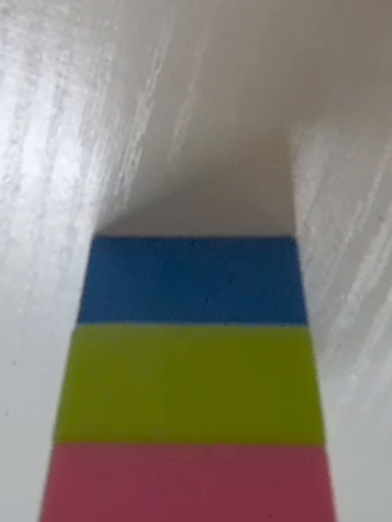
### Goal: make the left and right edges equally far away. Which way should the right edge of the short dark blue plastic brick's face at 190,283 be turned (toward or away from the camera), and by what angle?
Turn it toward the camera by 3 deg.

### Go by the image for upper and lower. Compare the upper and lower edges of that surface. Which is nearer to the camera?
Lower.

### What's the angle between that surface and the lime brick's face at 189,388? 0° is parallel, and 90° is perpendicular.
6 deg.

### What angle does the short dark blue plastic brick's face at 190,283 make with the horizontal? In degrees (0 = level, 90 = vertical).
84 deg.

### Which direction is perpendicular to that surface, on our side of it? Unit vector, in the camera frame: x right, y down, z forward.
[0.03, -0.87, -0.49]

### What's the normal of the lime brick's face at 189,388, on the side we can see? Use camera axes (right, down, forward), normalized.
[0.04, -0.81, -0.58]

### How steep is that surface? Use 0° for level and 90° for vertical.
90 deg.

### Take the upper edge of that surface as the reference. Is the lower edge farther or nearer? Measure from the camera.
Nearer.

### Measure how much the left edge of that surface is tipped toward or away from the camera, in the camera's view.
Toward by 3 deg.

